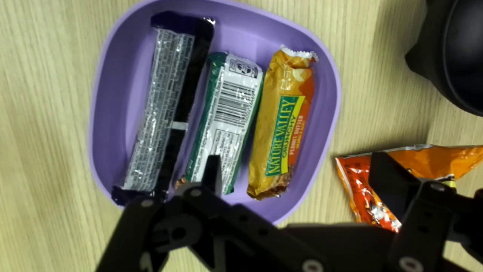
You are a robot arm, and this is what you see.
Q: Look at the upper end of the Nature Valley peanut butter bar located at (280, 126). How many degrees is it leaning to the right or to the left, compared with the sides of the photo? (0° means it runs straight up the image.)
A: 12° right
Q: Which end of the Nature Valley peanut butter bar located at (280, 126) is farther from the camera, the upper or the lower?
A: lower
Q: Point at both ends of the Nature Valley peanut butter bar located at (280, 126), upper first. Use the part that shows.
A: (297, 48) and (264, 201)
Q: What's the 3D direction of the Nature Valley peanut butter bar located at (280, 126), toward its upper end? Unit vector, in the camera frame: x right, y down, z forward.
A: x=0.16, y=-0.94, z=-0.30
